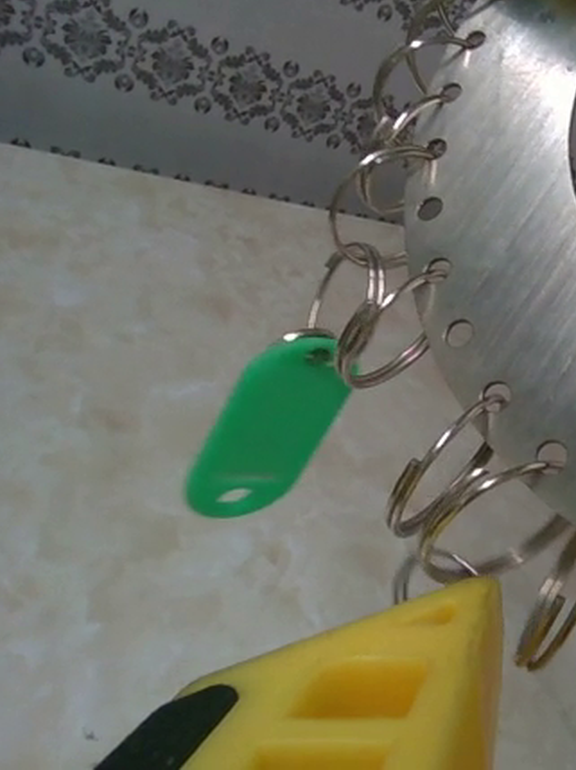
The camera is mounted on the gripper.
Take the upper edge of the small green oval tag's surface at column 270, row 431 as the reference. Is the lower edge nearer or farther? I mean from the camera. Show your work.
Normal (right, down, forward): [0.14, 0.61, -0.78]
Result: Farther

